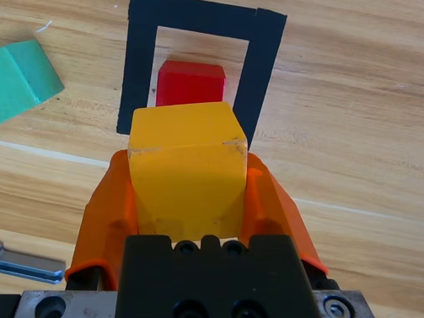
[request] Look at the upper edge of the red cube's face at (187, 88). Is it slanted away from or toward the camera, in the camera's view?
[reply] toward
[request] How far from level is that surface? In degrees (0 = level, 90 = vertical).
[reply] 1 degree
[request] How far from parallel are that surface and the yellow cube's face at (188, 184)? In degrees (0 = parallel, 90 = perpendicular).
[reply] 9 degrees
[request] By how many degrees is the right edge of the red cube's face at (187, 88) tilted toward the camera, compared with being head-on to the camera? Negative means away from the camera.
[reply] 4
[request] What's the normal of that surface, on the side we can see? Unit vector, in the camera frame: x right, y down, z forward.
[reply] [0.00, 0.43, -0.90]
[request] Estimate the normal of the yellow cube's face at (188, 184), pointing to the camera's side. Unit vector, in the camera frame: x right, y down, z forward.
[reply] [0.15, 0.47, -0.87]
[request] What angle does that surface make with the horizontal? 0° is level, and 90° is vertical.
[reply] 9 degrees
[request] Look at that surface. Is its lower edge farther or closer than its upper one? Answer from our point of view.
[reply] farther
